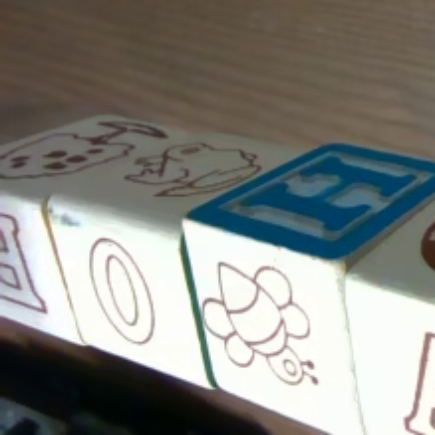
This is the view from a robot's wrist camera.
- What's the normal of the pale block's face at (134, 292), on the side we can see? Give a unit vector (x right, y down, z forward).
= (-0.76, 0.35, -0.55)
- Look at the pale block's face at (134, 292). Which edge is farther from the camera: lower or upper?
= Lower
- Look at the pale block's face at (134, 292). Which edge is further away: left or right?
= Left
